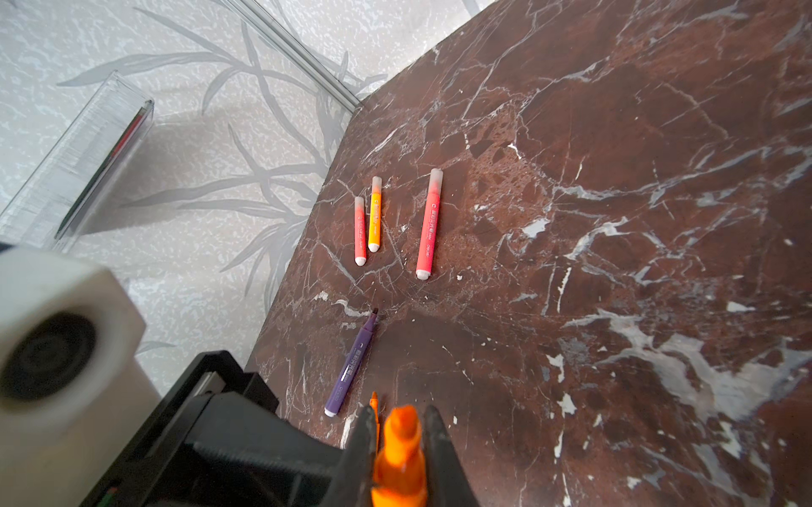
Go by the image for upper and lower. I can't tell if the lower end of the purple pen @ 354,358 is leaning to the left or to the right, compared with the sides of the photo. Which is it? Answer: left
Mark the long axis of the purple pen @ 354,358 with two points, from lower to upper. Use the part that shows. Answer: 328,416 and 377,308
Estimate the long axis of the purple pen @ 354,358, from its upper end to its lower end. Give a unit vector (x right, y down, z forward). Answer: [-0.43, 0.90, -0.12]
